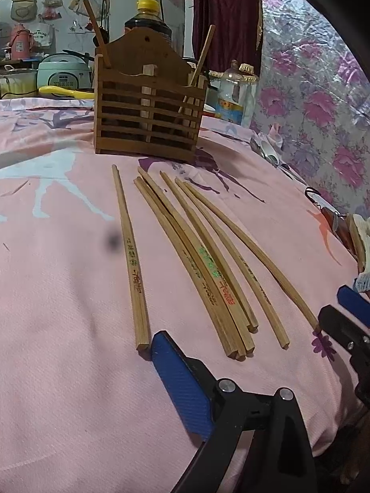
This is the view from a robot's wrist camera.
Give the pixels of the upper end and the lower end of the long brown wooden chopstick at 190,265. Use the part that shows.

135,179 and 233,357

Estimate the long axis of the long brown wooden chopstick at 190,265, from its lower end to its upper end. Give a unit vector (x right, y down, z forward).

(-0.42, -0.66, 0.63)

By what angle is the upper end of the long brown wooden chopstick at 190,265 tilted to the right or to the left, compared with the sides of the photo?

29 degrees left

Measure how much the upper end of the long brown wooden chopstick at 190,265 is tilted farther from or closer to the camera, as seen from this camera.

42 degrees farther

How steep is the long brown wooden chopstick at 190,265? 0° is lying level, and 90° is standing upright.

1 degree

